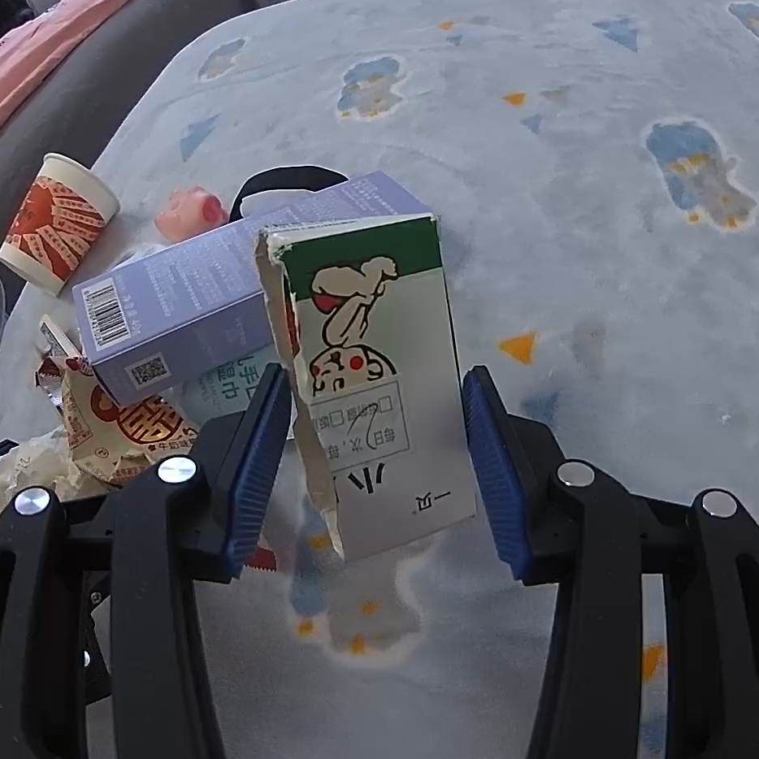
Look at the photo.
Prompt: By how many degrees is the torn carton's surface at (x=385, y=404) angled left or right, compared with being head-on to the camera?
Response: Right by 21°

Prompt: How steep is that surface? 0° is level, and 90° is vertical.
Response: 58°

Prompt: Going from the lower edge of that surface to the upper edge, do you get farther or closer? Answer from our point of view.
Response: Closer

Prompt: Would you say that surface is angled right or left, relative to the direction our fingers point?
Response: Right

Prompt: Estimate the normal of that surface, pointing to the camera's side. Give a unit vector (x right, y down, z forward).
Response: [0.32, 0.36, -0.87]

